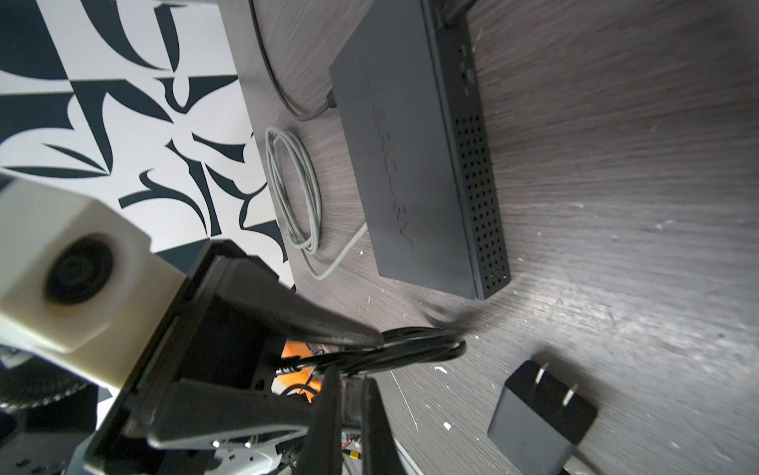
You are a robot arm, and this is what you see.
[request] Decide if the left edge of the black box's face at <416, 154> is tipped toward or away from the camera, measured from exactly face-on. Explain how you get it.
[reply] Normal (right, down, forward): [-0.81, 0.29, -0.50]
Result: away from the camera
